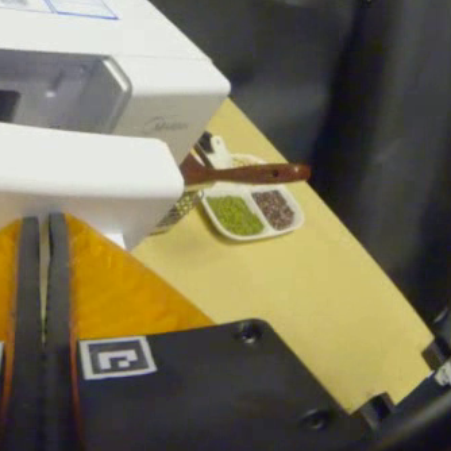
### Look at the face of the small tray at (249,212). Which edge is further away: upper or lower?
The upper edge.

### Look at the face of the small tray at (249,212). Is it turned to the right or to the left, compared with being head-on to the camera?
To the right.

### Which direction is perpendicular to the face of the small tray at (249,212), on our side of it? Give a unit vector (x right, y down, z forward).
[0.54, -0.46, -0.71]

